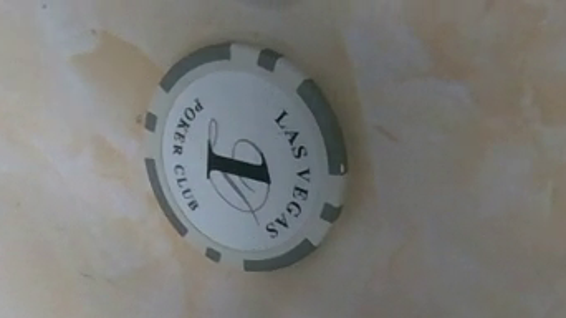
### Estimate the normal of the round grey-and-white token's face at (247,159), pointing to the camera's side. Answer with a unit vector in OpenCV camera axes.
x=-0.42, y=0.21, z=-0.88

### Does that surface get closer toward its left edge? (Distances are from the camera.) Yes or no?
no

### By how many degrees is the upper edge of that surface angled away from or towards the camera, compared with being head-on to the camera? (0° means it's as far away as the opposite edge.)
14° towards the camera

